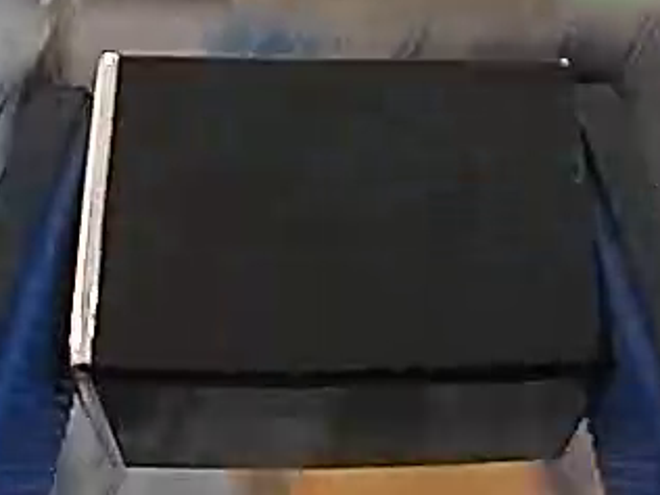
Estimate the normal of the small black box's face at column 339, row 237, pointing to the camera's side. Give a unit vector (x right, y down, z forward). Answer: x=0.01, y=-0.48, z=-0.88
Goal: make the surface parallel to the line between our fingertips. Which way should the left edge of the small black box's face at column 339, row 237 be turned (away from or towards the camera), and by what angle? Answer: Turn it 1° towards the camera.
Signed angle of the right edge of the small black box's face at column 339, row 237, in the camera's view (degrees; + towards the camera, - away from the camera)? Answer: -1
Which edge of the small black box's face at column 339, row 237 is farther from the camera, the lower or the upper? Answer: Upper.
